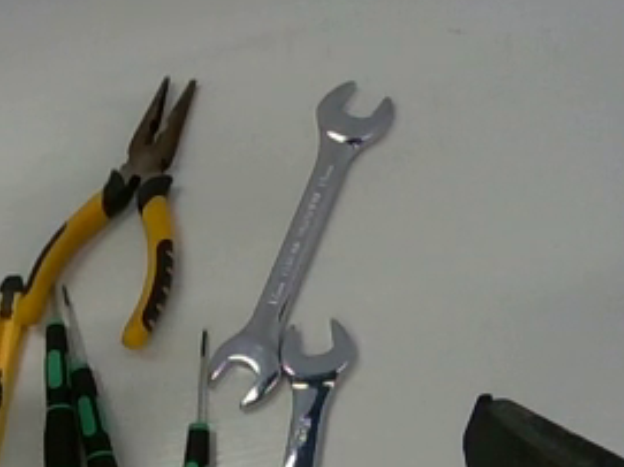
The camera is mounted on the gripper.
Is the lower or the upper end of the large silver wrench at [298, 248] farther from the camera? upper
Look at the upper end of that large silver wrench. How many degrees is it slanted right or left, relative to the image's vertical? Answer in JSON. {"direction": "right", "degrees": 22}
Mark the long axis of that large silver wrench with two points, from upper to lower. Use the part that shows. [364, 87] and [233, 404]
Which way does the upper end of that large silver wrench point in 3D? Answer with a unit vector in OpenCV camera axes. (0.34, -0.84, 0.43)
